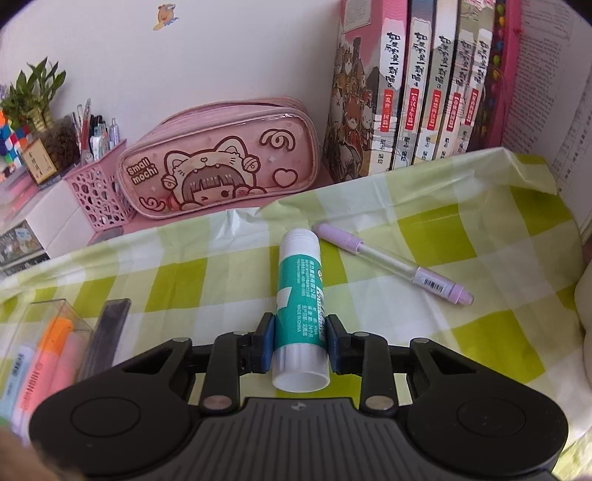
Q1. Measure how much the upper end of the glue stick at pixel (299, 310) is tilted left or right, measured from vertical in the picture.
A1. 0°

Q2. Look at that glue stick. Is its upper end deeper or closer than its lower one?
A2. deeper

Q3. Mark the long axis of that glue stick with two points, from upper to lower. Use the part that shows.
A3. (299, 228) and (299, 392)

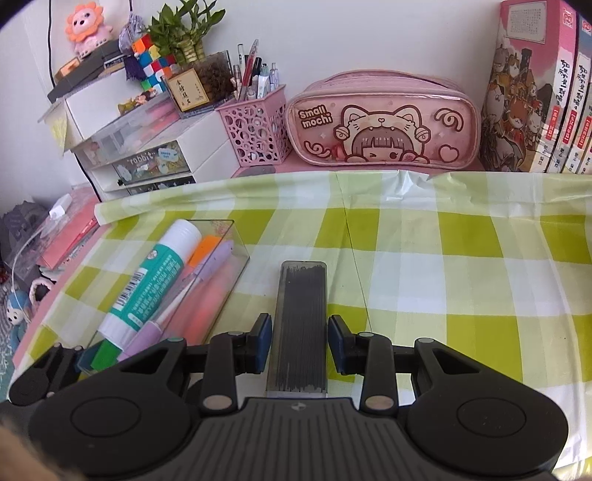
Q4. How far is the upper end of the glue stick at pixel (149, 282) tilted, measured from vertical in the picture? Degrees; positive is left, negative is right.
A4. -33

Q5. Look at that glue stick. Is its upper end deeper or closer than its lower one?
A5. deeper

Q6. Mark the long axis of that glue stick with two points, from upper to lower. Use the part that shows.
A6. (191, 223) and (112, 343)

